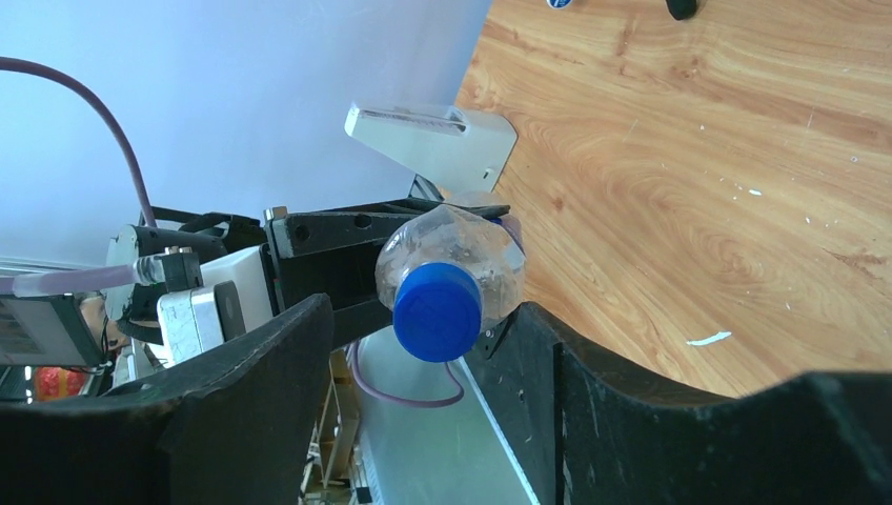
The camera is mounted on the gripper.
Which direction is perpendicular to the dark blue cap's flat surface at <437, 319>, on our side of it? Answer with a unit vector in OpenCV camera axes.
[-0.08, 0.19, -0.98]
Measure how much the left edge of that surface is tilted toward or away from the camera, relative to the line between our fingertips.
4 degrees away from the camera
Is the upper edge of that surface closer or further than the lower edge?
closer
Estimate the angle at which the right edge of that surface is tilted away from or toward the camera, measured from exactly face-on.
6 degrees toward the camera
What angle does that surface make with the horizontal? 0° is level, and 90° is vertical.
61 degrees
